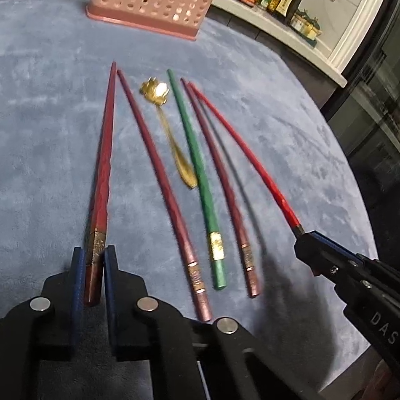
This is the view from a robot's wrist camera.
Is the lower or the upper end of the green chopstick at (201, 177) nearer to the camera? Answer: The lower end
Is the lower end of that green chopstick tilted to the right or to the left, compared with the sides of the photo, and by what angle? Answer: 13 deg to the right
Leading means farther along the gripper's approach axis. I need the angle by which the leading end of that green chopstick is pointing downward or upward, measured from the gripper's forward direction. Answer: 42 deg upward
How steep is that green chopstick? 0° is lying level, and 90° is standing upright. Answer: 1 deg
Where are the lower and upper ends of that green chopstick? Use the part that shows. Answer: (221, 289) and (168, 69)
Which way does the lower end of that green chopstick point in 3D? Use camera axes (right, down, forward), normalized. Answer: x=0.18, y=0.87, z=-0.46
